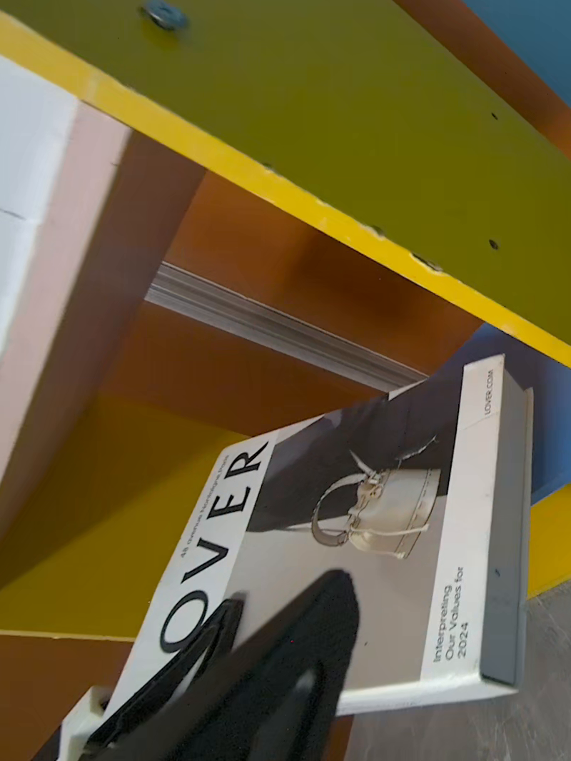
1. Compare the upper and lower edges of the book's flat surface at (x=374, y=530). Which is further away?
upper
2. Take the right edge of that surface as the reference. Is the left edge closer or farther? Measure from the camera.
farther
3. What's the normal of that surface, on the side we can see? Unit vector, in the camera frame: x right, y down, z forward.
[-0.74, -0.52, -0.43]
